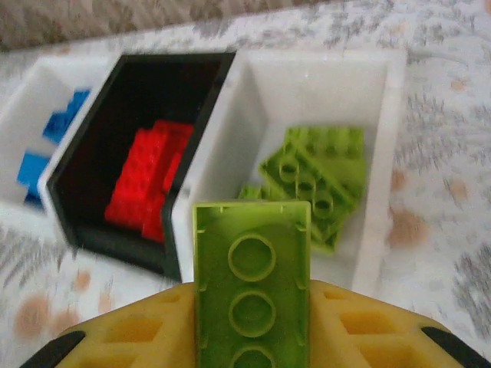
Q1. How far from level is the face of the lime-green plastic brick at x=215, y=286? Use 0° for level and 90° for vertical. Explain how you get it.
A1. Normal (right, down, forward): x=-0.01, y=-0.03, z=-1.00
Up: x=-0.29, y=-0.42, z=-0.86
Result: 29°.

